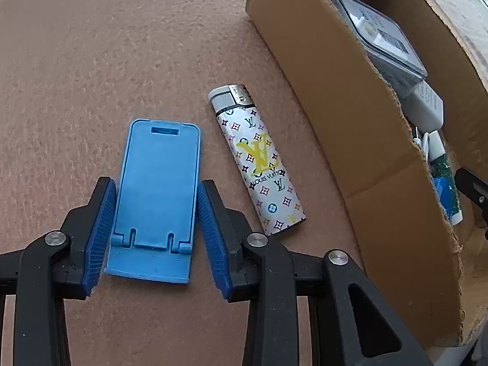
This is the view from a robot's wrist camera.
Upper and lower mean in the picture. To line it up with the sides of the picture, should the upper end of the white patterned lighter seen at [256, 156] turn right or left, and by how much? turn it 25° right
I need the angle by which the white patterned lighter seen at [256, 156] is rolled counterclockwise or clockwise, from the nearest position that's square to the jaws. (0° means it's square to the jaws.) 24° counterclockwise
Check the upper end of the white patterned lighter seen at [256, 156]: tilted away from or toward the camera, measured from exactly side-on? away
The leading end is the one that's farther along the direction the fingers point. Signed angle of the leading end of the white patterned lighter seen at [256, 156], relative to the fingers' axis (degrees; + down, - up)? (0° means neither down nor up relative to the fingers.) -44
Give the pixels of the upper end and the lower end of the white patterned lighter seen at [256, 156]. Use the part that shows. [220, 85] and [288, 229]
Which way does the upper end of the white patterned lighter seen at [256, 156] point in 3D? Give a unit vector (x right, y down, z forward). [-0.40, -0.90, 0.14]
